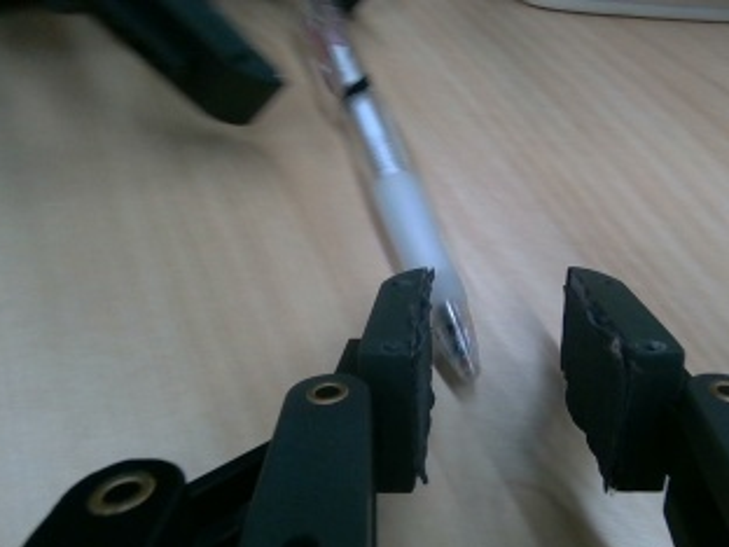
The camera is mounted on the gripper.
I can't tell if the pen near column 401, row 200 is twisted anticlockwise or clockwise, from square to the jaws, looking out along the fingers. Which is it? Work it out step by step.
Ends: upper column 312, row 0; lower column 479, row 374
Axis, lower to upper (right, down, forward): [-0.29, -0.80, 0.53]
Fingers: [0.17, -0.30, 0.94]
Result: anticlockwise
